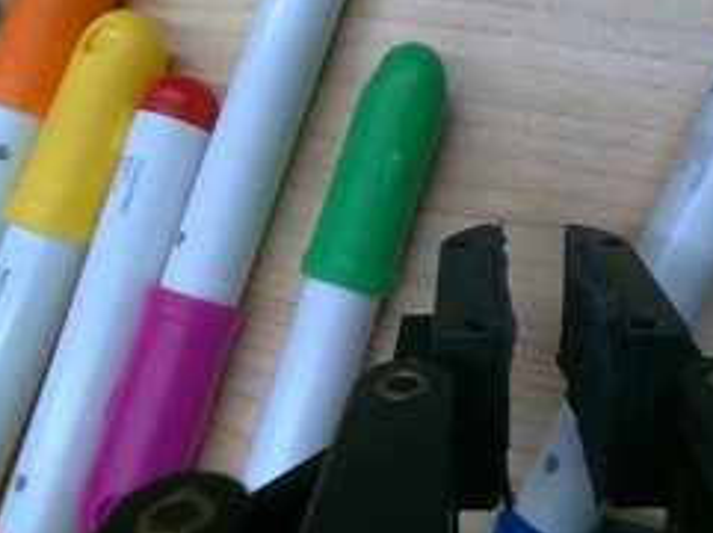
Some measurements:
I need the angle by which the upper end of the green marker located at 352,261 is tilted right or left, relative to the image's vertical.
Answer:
18° right
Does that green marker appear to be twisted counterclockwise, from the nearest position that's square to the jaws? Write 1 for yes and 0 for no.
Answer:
0
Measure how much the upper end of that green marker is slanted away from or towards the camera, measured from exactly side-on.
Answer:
1° towards
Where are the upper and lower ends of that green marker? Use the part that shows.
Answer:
421,44 and 278,494
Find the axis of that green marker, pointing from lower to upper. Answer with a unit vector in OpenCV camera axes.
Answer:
(0.30, -0.96, -0.02)
